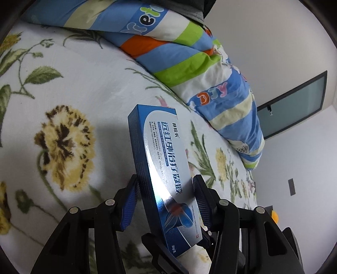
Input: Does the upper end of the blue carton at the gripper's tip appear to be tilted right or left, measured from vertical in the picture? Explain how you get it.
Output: Ends: upper column 147, row 102; lower column 184, row 254
Result: Left
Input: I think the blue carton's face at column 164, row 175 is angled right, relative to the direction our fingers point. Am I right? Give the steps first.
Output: Normal (right, down, forward): [0.52, -0.29, -0.80]
Fingers: [-0.02, -0.21, 0.98]
Result: Yes
